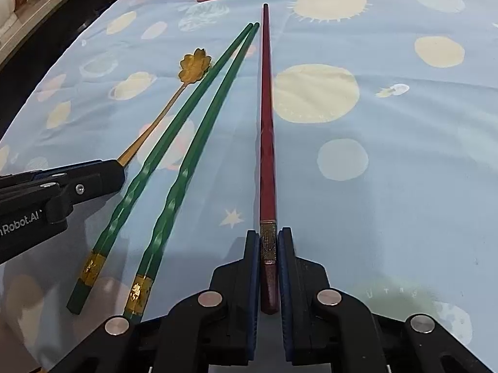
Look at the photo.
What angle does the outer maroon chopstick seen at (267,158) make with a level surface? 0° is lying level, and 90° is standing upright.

1°.

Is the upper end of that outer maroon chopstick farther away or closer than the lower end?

Farther away.

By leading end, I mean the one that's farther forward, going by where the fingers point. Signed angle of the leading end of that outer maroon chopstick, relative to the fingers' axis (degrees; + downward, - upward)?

-41

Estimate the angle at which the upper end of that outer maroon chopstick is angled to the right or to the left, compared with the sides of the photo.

1° left.

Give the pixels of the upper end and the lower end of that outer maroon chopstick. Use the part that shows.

(265,4) and (270,313)

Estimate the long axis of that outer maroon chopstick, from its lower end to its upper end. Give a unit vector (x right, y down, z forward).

(0.02, -0.86, 0.50)

